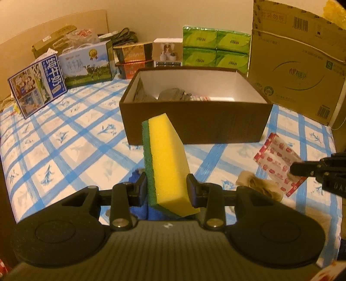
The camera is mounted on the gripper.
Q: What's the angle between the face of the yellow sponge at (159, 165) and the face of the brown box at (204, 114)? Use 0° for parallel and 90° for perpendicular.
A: 81 degrees.
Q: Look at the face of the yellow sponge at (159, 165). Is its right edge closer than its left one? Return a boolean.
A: True
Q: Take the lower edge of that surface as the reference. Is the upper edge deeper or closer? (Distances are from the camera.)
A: Deeper.
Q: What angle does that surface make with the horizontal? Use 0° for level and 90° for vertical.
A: 15 degrees.
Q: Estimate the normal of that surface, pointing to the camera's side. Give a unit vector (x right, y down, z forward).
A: [-0.22, -0.61, -0.76]
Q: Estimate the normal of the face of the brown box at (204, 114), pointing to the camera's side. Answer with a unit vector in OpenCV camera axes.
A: [0.01, 0.67, -0.74]
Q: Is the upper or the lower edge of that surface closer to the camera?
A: The upper edge.
